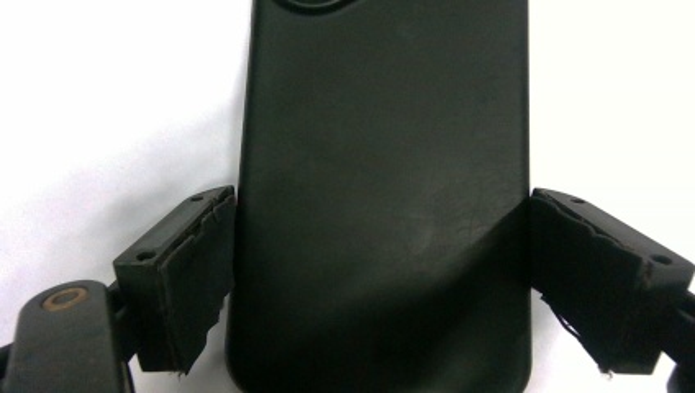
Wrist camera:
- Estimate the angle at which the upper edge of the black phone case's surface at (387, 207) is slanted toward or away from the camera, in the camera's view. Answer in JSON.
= {"direction": "away", "degrees": 3}
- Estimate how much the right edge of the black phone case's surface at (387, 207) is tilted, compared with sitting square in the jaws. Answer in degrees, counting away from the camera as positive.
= -2
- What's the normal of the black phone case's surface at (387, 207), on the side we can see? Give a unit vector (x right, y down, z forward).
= (-0.03, -0.08, -1.00)
